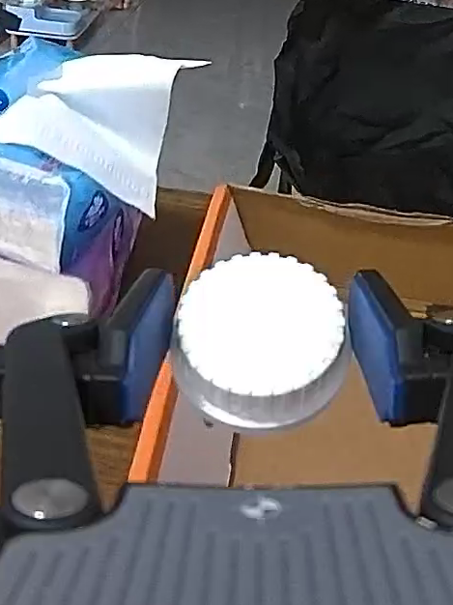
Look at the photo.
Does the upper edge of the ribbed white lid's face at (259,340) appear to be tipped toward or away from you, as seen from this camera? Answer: away
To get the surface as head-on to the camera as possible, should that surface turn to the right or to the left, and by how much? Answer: turn it right by 3 degrees
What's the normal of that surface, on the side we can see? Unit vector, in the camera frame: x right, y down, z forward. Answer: [-0.09, -0.49, -0.87]
